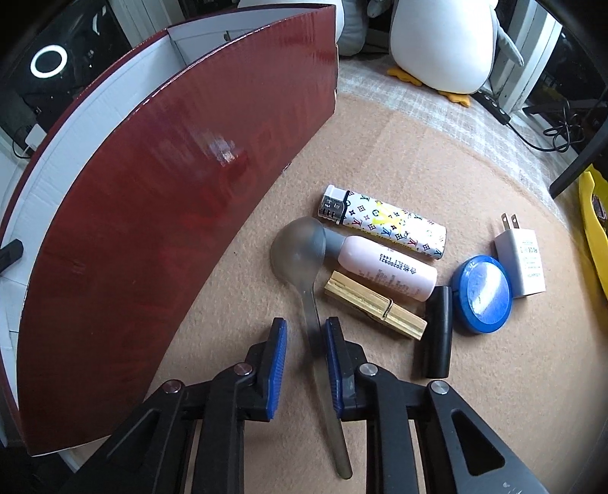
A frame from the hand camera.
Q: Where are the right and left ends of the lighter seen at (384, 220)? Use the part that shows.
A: (446, 245) and (321, 199)
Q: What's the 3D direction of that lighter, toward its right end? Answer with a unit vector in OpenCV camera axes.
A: x=0.92, y=0.33, z=-0.20
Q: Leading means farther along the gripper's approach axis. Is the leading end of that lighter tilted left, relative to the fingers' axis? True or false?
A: True.
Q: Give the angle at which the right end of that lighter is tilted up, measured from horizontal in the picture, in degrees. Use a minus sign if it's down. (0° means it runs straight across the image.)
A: -20
